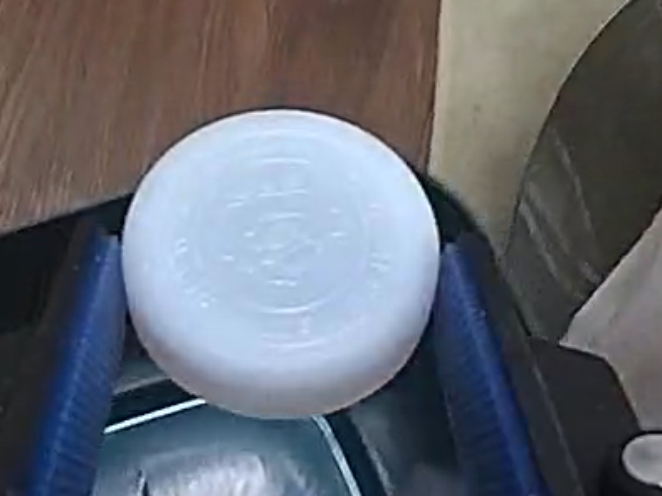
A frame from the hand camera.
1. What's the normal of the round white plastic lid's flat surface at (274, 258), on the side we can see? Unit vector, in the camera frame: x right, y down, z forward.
x=-0.08, y=-0.33, z=-0.94
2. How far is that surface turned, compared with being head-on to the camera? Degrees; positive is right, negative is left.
-8
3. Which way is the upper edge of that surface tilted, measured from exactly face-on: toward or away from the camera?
Away.
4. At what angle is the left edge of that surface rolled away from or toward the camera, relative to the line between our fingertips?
Away by 8°.
